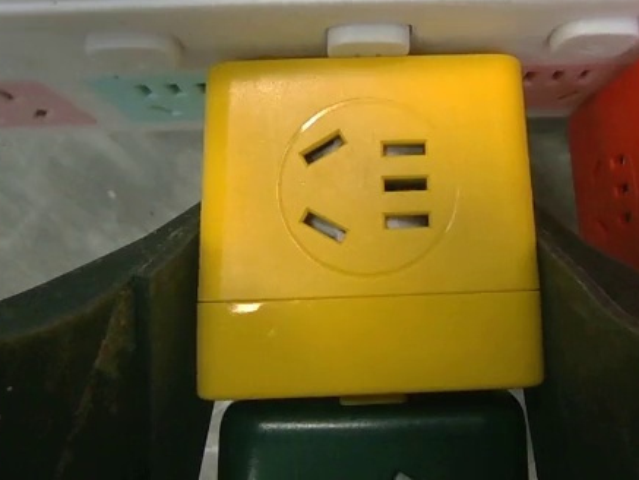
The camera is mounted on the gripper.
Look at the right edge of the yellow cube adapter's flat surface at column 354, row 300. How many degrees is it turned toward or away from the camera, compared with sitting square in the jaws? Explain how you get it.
Normal (right, down, forward): [-0.11, -0.05, -0.99]
Line between the fingertips: [0.99, 0.01, -0.13]
Result: Away by 1°.
